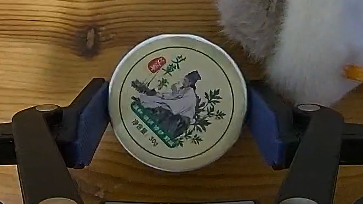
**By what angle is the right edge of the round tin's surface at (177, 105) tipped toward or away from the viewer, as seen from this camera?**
Toward the viewer by 3°.

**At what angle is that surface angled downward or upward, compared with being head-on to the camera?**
Downward by 4°.

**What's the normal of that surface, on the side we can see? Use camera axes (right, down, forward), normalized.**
x=-0.05, y=0.06, z=-1.00

